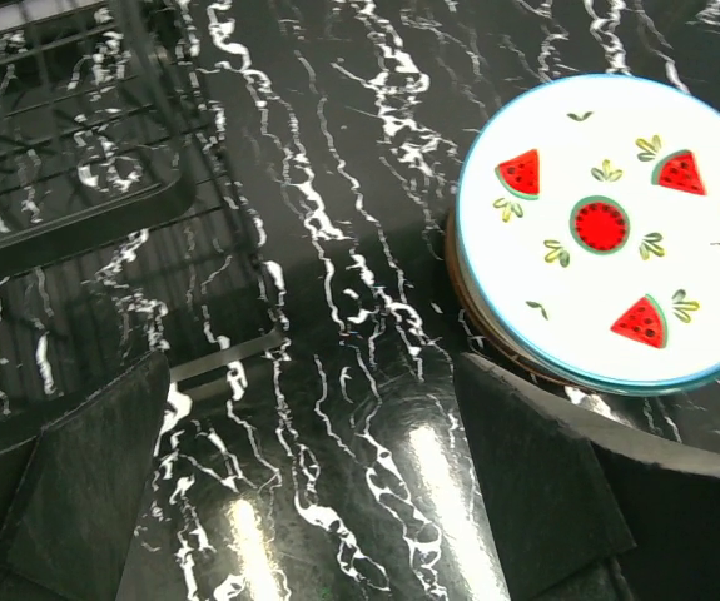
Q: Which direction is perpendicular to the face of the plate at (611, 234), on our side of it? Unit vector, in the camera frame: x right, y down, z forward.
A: [0.07, -0.23, -0.97]
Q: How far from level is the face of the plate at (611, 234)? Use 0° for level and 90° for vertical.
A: 3°
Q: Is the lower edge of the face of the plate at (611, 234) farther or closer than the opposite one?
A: closer
